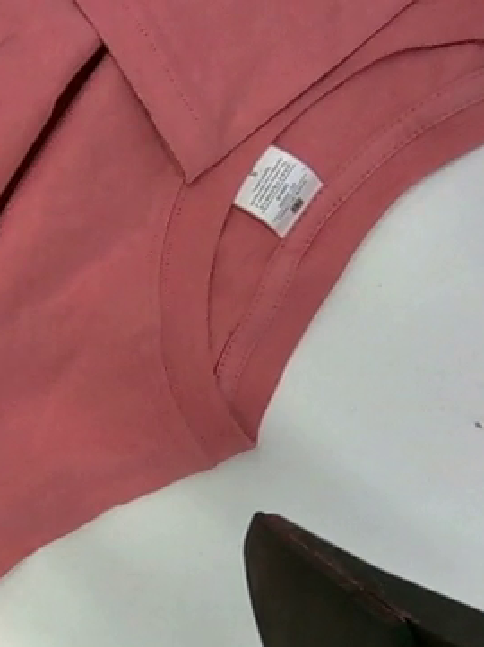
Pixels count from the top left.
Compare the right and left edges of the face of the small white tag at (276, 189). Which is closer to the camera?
left

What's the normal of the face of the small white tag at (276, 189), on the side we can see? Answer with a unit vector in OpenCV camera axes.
(0.22, 0.04, -0.97)

